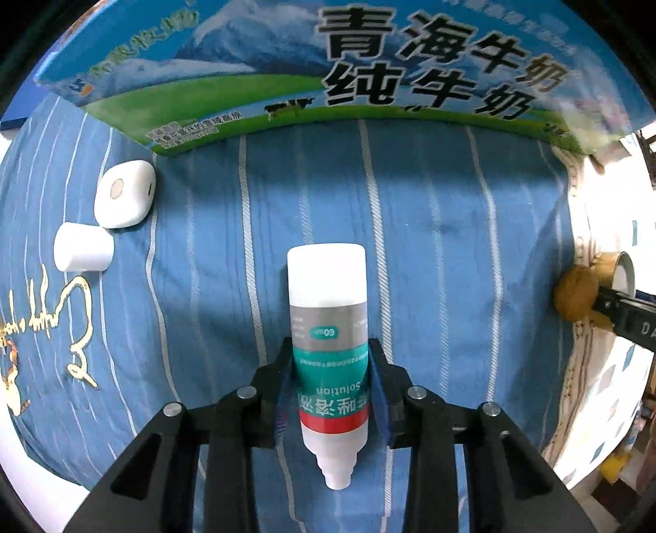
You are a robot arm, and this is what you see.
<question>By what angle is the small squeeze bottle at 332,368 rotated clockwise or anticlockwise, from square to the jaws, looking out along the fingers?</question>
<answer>anticlockwise by 3 degrees</answer>
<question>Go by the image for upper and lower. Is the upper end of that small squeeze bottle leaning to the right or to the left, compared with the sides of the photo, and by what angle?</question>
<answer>left by 3 degrees</answer>
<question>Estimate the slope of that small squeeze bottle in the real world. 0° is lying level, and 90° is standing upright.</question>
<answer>3 degrees</answer>
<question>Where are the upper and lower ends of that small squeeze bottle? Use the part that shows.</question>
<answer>326,243 and 338,489</answer>
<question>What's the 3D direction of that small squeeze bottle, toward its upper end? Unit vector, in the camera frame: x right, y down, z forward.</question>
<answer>(-0.05, -1.00, -0.05)</answer>
